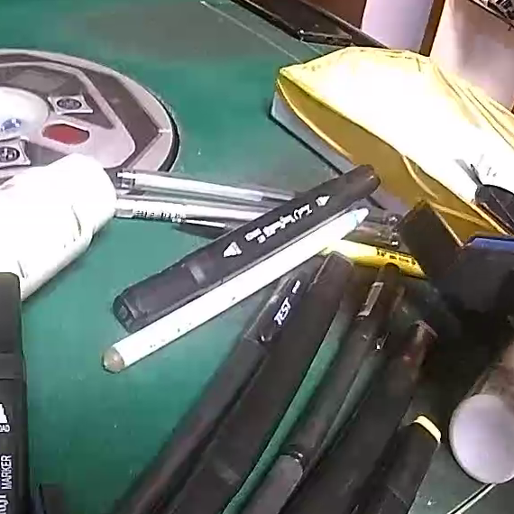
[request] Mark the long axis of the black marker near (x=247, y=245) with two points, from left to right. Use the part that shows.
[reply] (x=117, y=319) and (x=374, y=171)
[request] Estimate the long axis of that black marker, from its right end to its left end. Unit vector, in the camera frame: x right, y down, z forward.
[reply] [-0.68, 0.40, -0.61]
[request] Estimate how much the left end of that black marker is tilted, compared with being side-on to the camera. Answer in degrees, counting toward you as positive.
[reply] 41
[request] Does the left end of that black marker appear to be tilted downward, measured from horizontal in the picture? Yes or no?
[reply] yes
